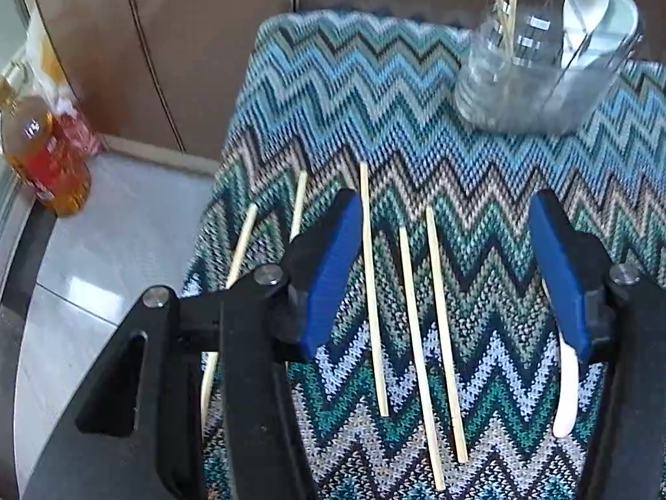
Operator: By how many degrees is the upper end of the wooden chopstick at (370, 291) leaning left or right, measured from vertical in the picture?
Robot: left by 5 degrees
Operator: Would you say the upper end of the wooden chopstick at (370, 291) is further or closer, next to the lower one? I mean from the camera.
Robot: further
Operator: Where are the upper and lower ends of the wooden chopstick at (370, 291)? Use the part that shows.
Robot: (364, 162) and (384, 417)
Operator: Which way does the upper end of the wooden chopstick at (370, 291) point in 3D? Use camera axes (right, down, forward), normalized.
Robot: x=0.00, y=-0.94, z=0.34
